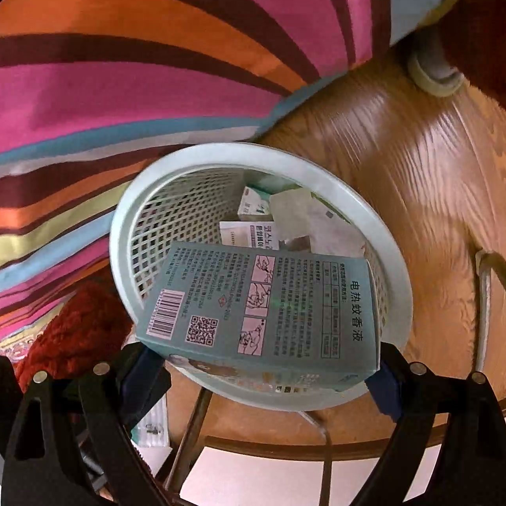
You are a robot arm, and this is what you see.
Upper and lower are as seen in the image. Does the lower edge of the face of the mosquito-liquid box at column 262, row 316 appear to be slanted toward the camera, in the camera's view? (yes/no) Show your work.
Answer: Normal (right, down, forward): (-0.07, -0.60, -0.79)
Result: Yes
